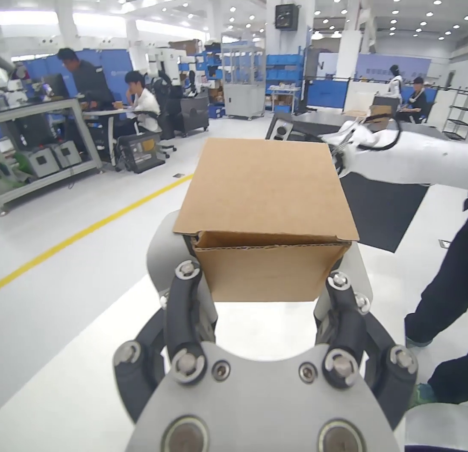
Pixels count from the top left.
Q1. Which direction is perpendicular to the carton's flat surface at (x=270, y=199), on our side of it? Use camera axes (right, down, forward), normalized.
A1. (-0.08, -0.60, -0.79)

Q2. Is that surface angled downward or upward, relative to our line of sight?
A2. upward

